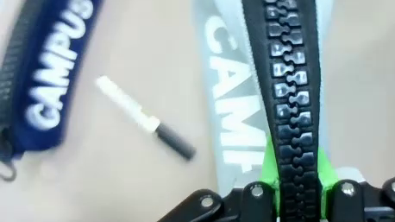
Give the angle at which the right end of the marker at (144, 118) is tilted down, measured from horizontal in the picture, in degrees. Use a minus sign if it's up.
39
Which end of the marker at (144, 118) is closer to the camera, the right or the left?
The right end
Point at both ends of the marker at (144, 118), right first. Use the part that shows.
(193, 155) and (97, 78)
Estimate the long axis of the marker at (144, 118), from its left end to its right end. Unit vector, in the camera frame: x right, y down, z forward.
(0.80, 0.58, -0.15)
